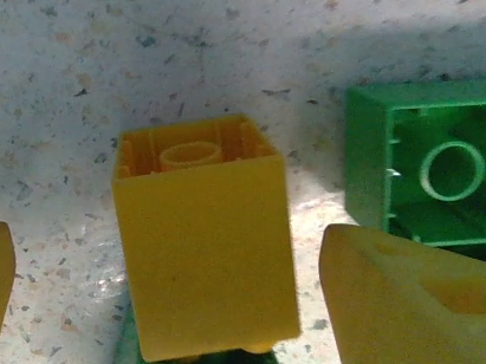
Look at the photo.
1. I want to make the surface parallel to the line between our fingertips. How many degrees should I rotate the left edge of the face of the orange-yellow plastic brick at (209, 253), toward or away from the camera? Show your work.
Normal (right, down, forward): (0.20, 0.37, -0.91)
Line between the fingertips: (0.99, -0.01, 0.16)
Result: Turn it away from the camera by 3°
